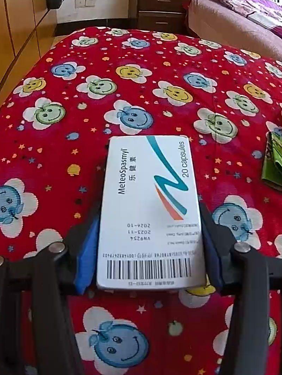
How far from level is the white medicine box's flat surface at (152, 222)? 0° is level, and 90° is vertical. 5°
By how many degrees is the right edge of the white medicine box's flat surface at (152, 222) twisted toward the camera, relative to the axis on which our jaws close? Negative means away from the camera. -1
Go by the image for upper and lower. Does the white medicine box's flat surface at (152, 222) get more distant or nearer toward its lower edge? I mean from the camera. Nearer
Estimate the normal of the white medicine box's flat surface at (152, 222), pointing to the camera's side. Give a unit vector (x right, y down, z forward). x=-0.01, y=-0.51, z=-0.86
